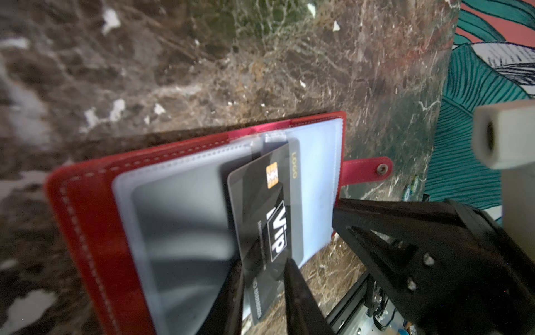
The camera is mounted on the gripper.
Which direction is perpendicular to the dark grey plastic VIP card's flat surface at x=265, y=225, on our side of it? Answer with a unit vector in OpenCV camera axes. x=0.73, y=0.19, z=-0.65
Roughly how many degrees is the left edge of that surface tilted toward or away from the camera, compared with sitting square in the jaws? 45° toward
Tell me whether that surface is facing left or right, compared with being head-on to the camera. right
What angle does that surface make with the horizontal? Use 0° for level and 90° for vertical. 6°
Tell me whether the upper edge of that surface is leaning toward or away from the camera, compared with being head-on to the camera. toward
